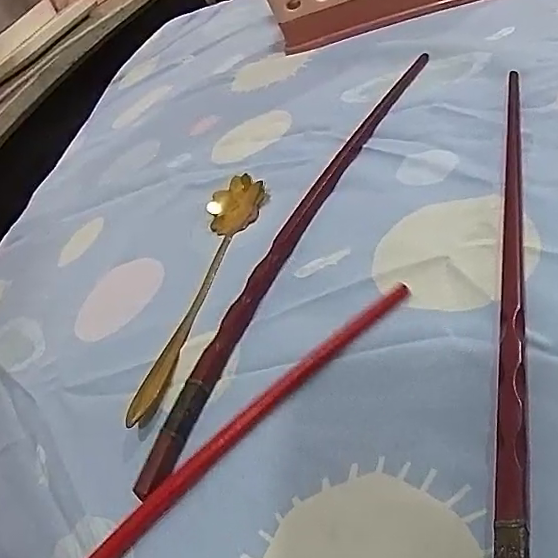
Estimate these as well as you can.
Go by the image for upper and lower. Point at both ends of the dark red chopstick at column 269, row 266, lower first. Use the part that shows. column 143, row 499 and column 427, row 54
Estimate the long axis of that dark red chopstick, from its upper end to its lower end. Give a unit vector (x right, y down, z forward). (-0.45, 0.74, -0.50)
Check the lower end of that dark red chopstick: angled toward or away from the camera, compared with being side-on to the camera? Toward the camera
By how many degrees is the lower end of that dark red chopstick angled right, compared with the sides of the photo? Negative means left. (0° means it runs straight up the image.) -33
